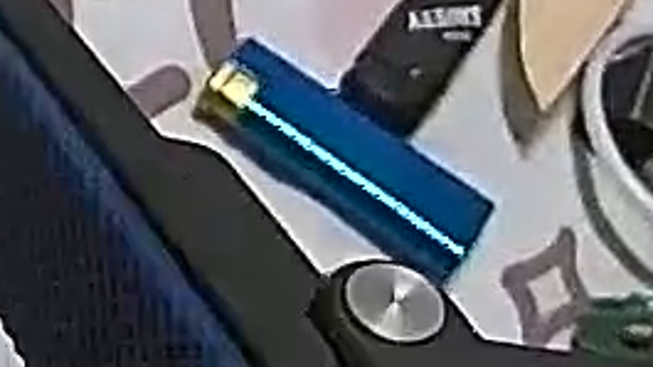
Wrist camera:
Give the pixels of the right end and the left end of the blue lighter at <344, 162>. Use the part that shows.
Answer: <471, 256> and <214, 68>
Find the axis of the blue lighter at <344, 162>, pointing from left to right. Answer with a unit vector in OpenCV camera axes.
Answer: (0.81, 0.58, -0.04)
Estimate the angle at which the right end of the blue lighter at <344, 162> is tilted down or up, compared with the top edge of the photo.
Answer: down by 36°
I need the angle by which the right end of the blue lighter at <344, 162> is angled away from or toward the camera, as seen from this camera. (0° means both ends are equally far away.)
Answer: toward by 2°
